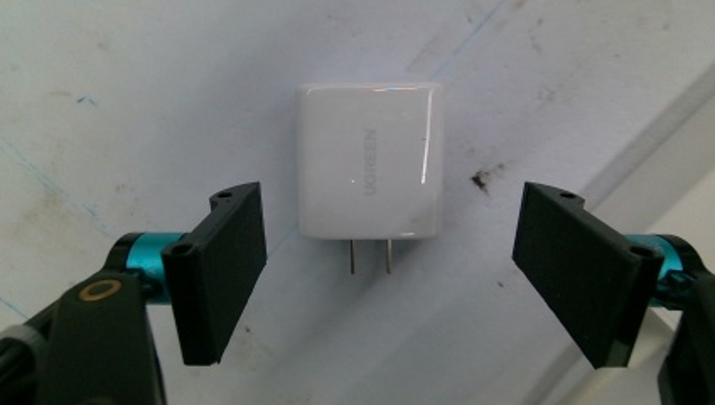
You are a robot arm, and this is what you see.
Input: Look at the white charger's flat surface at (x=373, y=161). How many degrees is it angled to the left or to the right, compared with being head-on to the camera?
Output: 0 degrees
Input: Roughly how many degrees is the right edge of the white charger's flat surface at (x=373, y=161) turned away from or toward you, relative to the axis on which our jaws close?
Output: Toward by 2 degrees
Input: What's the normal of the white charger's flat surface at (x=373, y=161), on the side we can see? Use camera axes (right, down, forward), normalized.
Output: x=-0.04, y=0.13, z=-0.99
